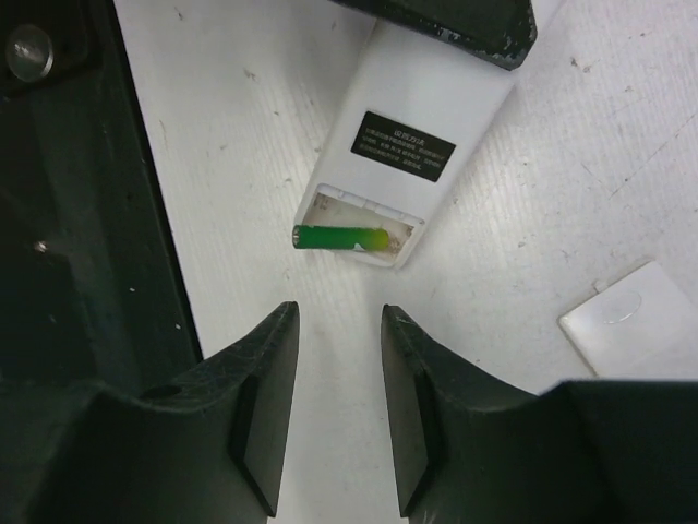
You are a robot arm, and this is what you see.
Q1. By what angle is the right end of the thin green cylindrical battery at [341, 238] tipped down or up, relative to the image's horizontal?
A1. Down by 3 deg.

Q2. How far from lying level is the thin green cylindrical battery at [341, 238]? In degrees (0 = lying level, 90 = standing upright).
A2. 31 deg.

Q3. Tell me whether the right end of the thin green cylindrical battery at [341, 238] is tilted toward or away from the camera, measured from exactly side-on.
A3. Away.

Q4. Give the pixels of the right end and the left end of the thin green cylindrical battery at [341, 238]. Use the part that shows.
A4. [389, 241] and [292, 236]

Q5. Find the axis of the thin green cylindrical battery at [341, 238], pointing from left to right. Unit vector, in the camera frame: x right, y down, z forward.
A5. (0.94, 0.03, 0.33)

